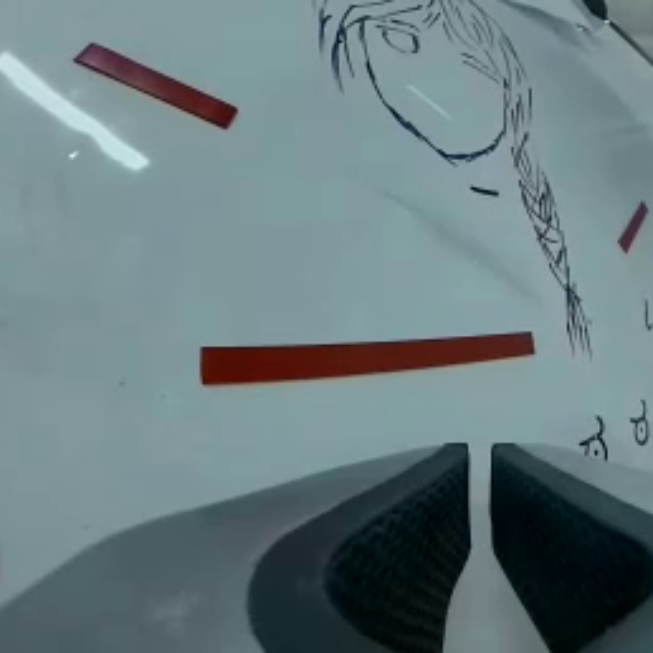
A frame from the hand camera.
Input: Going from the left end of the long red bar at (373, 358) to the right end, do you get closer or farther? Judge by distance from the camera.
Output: farther
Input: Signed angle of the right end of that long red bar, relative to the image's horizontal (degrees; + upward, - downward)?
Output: 4
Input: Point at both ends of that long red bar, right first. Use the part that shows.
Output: (533, 342) and (201, 367)
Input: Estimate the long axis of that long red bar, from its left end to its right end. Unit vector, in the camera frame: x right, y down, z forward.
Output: (0.95, -0.01, 0.30)
